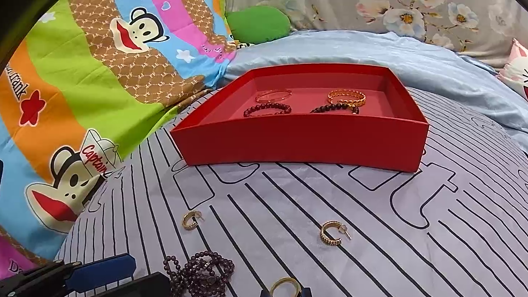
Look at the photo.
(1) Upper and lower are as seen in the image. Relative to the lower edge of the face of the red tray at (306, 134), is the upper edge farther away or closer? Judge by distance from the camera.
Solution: Closer.
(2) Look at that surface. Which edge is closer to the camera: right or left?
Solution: Right.
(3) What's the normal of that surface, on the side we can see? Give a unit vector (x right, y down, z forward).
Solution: x=-0.29, y=0.57, z=-0.77
